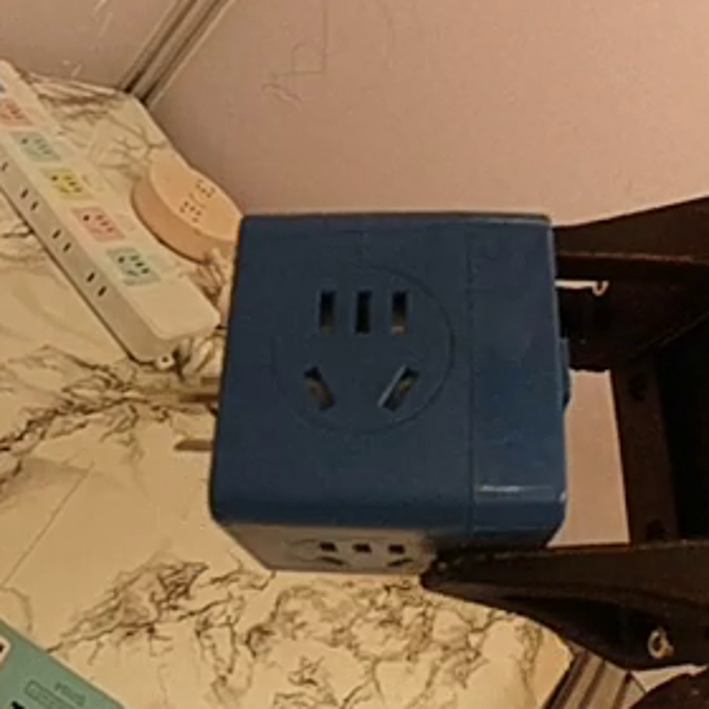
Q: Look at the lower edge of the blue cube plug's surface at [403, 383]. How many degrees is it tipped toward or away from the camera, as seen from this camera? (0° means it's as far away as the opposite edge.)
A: toward the camera by 20 deg
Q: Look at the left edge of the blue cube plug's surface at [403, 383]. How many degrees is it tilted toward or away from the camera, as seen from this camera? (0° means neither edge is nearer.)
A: away from the camera by 3 deg
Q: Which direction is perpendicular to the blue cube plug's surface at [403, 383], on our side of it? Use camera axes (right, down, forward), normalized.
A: x=-0.10, y=-0.38, z=-0.92
